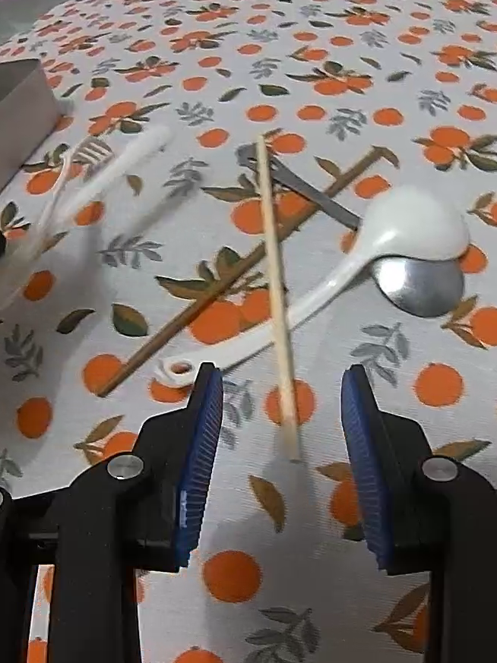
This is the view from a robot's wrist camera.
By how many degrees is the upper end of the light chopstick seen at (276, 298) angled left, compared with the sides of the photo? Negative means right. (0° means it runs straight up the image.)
6
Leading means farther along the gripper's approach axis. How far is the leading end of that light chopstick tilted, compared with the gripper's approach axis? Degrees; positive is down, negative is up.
-38
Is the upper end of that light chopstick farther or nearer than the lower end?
Farther.
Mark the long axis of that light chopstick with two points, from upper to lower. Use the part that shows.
(260, 134) and (294, 461)
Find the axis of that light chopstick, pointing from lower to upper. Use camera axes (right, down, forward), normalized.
[-0.05, -0.87, 0.49]
